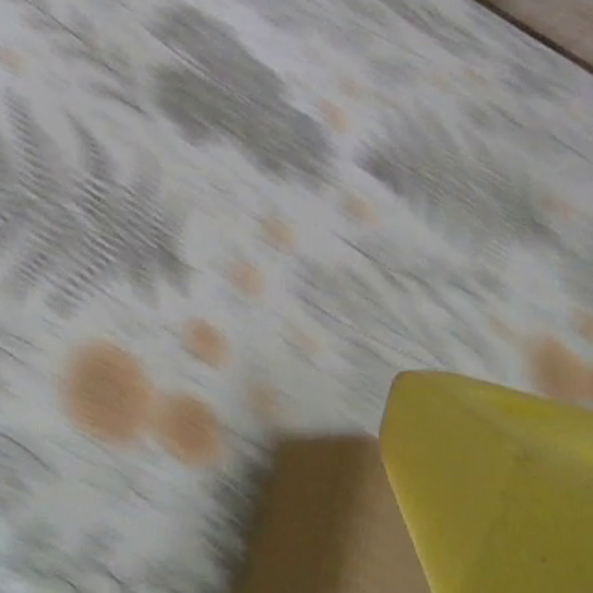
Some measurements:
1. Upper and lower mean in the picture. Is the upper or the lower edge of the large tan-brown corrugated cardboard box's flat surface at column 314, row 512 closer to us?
lower
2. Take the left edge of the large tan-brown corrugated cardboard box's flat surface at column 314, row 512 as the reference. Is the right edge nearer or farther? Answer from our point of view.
nearer
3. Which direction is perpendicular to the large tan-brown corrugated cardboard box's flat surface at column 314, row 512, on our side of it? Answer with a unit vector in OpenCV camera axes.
[-0.74, -0.50, -0.45]
